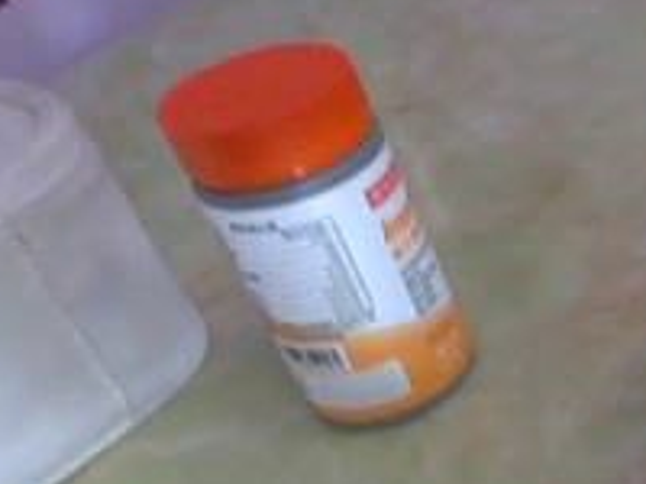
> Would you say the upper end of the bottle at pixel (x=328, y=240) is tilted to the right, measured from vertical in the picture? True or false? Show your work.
Ends: upper (x=236, y=57); lower (x=415, y=413)
Result: False.
